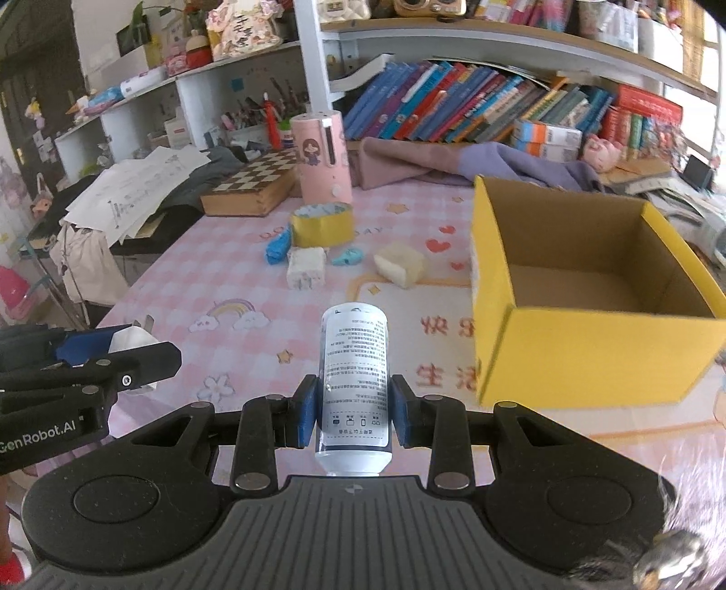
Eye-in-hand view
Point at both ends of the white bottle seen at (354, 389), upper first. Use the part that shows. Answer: (352, 302) and (355, 476)
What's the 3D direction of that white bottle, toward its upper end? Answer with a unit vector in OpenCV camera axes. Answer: (-0.03, -0.83, 0.56)
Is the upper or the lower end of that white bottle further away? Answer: upper
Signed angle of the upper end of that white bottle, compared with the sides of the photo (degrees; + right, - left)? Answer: -1
